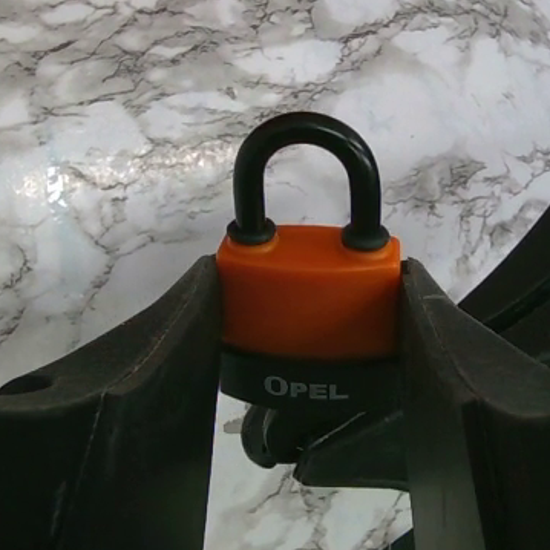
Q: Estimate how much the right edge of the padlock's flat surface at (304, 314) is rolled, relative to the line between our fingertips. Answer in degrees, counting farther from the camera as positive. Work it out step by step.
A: Normal (right, down, forward): [-0.16, 0.29, -0.94]
Line between the fingertips: [0.99, 0.00, -0.11]
Result: -3
